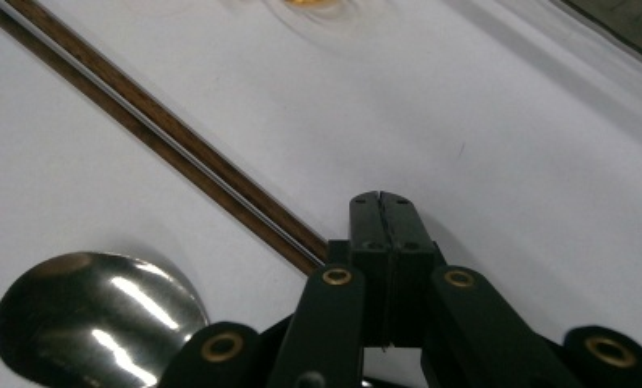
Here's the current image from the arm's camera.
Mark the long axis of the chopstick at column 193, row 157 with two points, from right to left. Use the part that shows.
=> column 321, row 263 and column 5, row 2
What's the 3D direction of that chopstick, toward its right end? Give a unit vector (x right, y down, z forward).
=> x=0.76, y=0.59, z=-0.25
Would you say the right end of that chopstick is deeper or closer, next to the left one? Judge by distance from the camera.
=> Closer
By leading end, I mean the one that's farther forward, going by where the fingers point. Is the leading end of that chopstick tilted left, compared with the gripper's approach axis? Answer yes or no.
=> Yes
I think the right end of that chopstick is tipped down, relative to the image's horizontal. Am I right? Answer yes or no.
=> Yes
